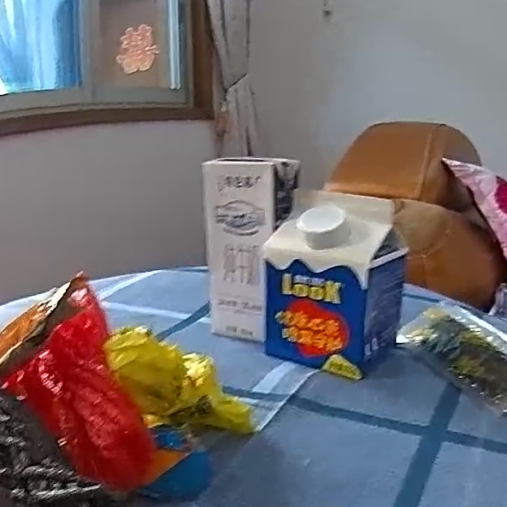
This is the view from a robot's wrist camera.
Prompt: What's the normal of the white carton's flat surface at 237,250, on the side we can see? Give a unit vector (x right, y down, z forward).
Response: x=-0.53, y=0.18, z=-0.83

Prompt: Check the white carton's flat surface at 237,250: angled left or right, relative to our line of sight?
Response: Left

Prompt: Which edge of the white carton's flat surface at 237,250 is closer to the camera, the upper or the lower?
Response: Upper

